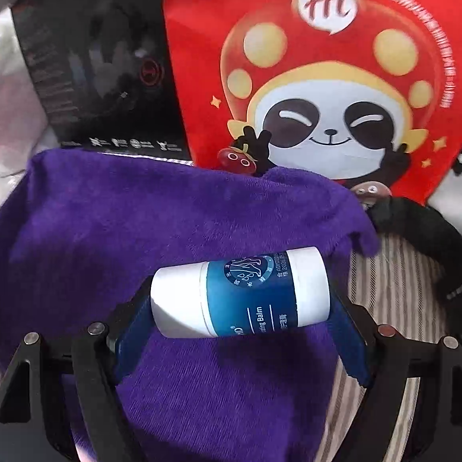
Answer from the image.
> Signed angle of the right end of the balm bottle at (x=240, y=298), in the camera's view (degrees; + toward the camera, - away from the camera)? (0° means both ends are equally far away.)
7
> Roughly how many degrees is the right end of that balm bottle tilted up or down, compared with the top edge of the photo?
up by 9°
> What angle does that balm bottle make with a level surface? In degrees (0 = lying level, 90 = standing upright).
1°
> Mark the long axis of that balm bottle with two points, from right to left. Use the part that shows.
(x=327, y=281) and (x=151, y=308)
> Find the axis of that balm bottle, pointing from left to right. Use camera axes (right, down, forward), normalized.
x=0.98, y=-0.18, z=-0.09
